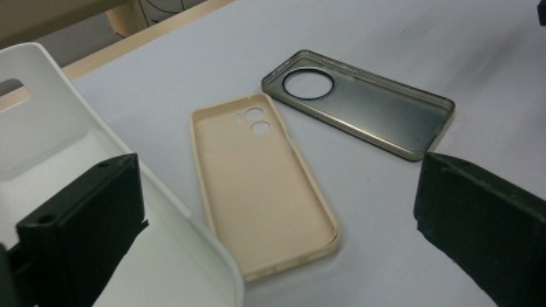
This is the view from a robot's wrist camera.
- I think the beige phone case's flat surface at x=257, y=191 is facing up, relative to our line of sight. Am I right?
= yes
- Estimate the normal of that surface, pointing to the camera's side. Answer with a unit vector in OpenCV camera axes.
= (-0.06, -0.66, -0.75)
